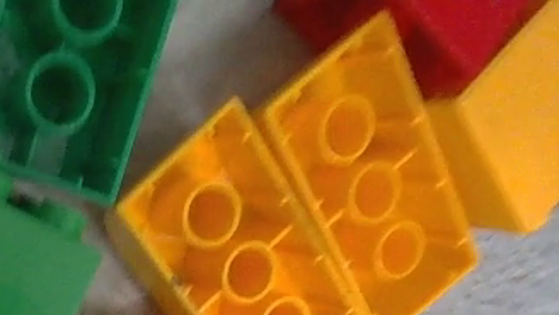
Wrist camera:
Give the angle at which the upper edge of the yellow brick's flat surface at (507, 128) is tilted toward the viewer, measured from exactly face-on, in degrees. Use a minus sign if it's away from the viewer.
4
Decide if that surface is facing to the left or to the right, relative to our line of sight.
to the right
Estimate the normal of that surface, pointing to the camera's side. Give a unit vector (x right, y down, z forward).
(0.56, 0.03, -0.83)
